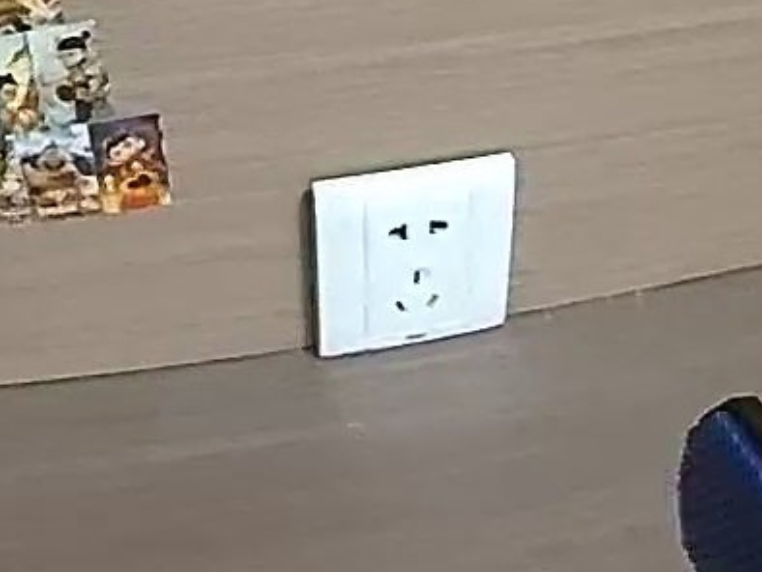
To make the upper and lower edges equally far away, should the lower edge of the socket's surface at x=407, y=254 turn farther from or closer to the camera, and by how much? turn it closer to the camera by 32°
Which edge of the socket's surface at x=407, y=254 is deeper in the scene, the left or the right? the right edge
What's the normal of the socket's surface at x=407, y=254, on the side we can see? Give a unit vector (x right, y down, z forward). x=0.25, y=0.54, z=-0.81
